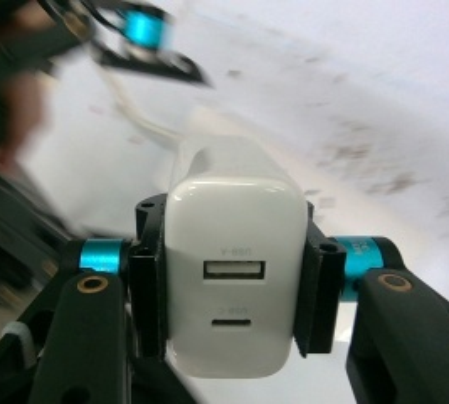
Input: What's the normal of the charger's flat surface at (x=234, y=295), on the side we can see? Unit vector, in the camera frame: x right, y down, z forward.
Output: (0.08, 0.30, -0.95)
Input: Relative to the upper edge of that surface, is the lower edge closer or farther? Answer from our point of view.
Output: farther
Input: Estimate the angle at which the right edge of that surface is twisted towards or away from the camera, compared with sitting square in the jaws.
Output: 2° towards
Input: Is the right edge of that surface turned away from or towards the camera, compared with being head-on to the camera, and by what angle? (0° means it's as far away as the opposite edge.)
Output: 7° away
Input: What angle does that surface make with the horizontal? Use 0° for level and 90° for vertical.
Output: 44°
